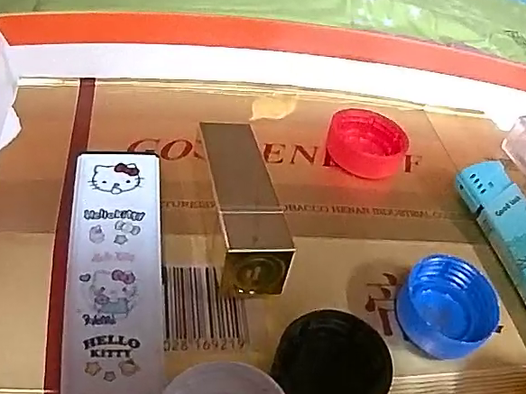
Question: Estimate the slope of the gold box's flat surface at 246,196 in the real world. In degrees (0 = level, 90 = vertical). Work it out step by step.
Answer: Normal (right, down, forward): x=0.15, y=-0.76, z=-0.63
Up: x=0.19, y=-0.70, z=-0.69
Result: 5 degrees

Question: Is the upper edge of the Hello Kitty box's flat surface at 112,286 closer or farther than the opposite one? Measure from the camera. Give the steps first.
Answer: Normal (right, down, forward): x=0.21, y=-0.65, z=-0.73
Result: farther

